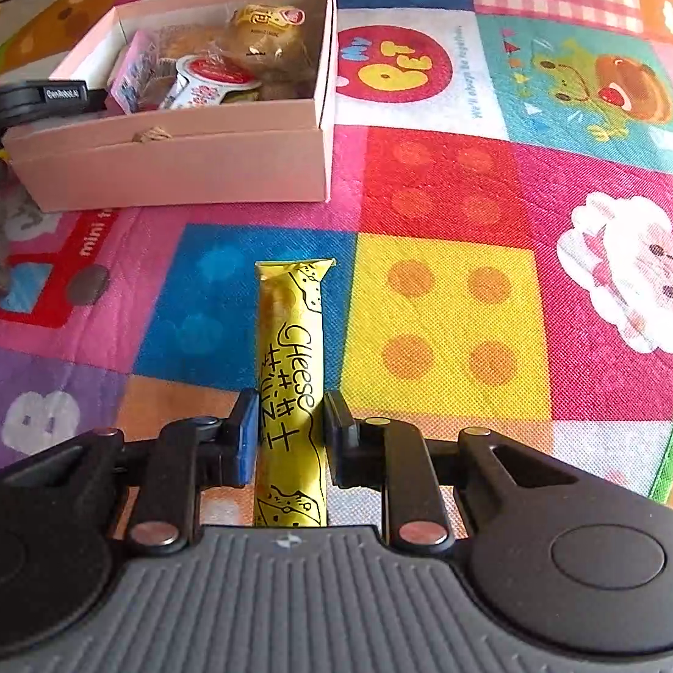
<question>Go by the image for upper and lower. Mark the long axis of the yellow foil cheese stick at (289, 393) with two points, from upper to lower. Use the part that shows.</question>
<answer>(290, 258) and (288, 526)</answer>
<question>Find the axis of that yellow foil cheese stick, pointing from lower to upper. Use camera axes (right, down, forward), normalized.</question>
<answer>[-0.04, -0.93, 0.36]</answer>
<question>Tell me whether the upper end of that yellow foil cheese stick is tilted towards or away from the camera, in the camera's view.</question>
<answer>Away.</answer>
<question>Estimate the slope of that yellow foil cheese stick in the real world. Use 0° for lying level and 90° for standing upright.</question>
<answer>5°.</answer>
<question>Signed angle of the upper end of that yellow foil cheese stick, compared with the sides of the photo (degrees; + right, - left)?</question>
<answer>0</answer>
